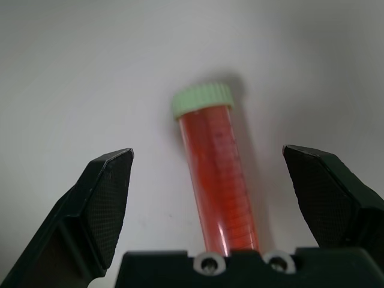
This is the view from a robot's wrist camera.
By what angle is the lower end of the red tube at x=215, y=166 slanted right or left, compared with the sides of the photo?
Right by 12 degrees.
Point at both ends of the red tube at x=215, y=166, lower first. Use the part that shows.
x=234, y=254 and x=198, y=84
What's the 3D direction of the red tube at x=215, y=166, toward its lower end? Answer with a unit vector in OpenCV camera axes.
[0.20, 0.98, -0.05]
